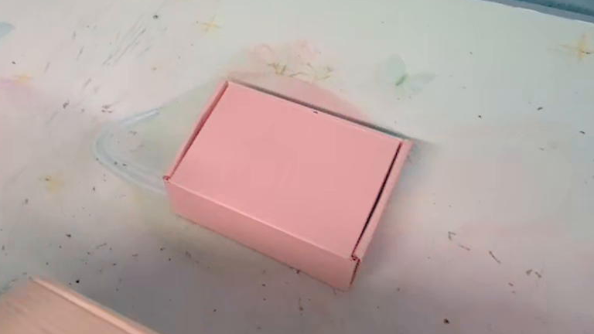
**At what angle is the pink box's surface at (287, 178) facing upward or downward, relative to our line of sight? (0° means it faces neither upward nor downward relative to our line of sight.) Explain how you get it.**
Normal (right, down, forward): x=0.03, y=-0.57, z=-0.82
Result: 34 deg upward

